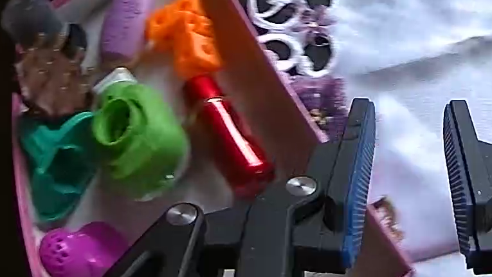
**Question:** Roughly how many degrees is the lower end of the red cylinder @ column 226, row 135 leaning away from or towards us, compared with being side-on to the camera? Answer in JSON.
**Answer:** {"direction": "towards", "degrees": 28}

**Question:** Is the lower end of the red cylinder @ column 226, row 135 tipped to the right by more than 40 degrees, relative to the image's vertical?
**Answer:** No

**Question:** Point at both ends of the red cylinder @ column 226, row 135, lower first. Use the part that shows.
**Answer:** column 260, row 191 and column 196, row 76

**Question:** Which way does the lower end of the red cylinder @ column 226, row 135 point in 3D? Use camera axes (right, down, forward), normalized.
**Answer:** (0.46, 0.78, -0.43)

